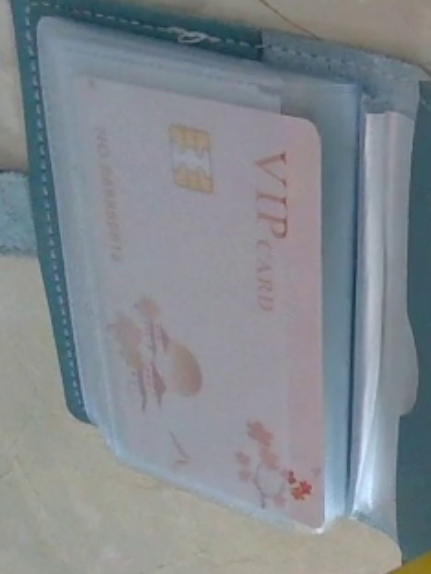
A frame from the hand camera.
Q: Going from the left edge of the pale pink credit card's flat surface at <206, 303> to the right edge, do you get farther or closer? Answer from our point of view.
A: closer
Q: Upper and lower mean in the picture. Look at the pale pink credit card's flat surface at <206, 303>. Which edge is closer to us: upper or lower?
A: the upper edge
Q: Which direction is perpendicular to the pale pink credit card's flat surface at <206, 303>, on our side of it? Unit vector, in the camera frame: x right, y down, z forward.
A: [-0.66, 0.36, -0.66]
